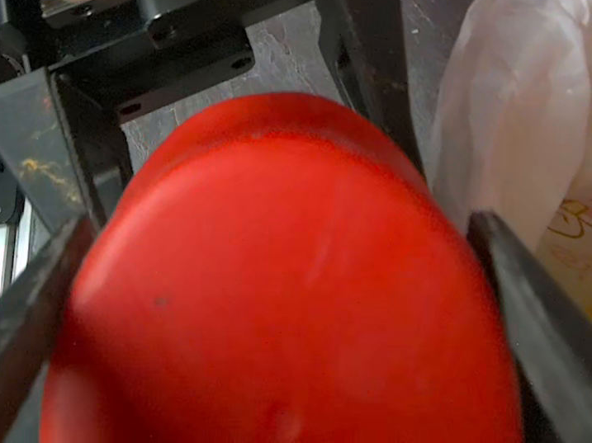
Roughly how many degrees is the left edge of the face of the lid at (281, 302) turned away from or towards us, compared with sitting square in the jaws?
0 degrees
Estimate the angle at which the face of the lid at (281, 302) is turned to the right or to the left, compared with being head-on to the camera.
0 degrees
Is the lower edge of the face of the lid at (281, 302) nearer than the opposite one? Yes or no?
no
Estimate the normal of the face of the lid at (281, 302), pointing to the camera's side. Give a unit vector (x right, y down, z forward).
(0.03, 0.21, -0.98)
